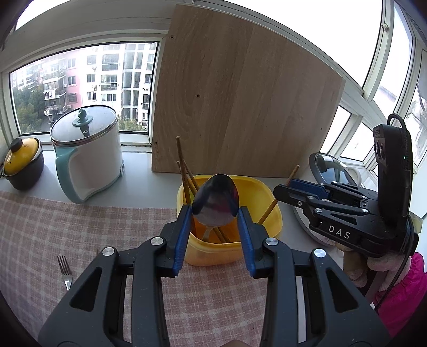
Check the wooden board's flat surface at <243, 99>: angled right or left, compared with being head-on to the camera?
Right.
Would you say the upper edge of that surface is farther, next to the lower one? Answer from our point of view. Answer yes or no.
No.
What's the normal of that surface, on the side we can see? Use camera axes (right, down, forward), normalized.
x=0.21, y=0.59, z=-0.78
